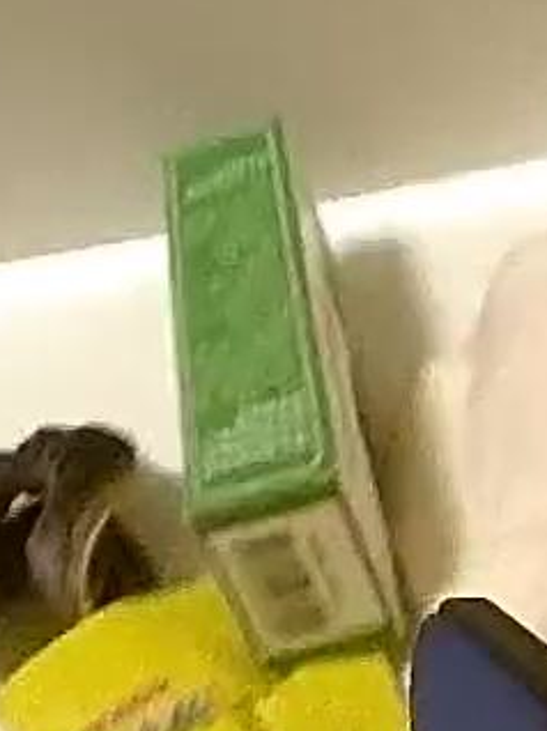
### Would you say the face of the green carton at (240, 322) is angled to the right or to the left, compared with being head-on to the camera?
To the left

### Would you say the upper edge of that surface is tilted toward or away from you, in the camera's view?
Away from me

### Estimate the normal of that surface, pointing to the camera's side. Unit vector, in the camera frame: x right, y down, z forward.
x=-0.31, y=-0.66, z=-0.69

